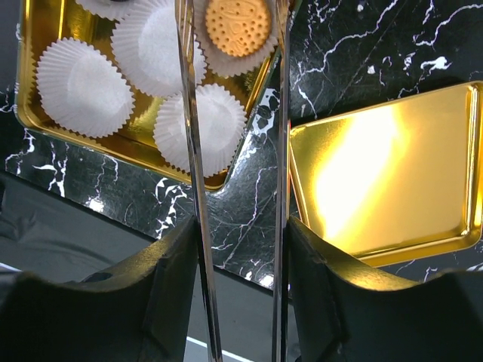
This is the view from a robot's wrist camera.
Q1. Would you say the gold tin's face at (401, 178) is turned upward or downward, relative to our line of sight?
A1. downward

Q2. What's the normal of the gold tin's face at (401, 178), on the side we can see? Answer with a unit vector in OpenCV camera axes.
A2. x=-0.05, y=0.43, z=-0.90

